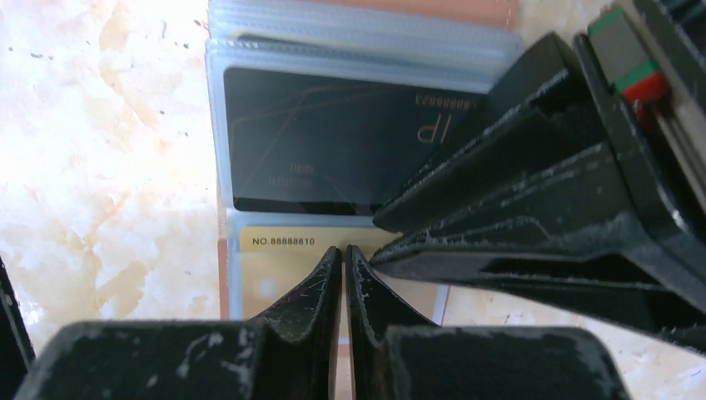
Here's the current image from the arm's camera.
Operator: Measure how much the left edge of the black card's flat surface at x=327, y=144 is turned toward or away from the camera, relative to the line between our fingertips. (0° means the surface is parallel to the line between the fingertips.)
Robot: 5° toward
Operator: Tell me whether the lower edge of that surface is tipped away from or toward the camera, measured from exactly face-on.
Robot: Away
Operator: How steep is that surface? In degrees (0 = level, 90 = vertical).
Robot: 15°
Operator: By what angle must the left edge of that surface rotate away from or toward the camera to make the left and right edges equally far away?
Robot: Turn it 2° away from the camera
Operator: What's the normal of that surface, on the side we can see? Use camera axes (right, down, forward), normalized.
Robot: (0.09, 0.59, -0.80)
